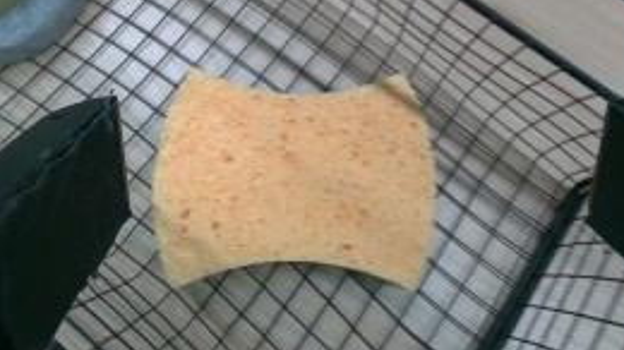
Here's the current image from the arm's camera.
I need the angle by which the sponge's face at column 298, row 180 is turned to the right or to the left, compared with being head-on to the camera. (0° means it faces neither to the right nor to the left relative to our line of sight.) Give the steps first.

Normal (right, down, forward): (0.04, -0.20, -0.98)
Result: 1° to the right

